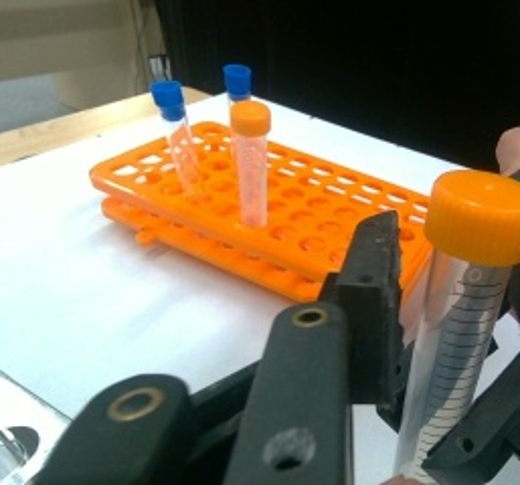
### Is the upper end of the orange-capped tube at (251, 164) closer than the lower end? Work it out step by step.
Ends: upper (248, 101); lower (254, 225)
Axis, lower to upper (right, down, forward): x=-0.03, y=-0.68, z=-0.73
Result: yep

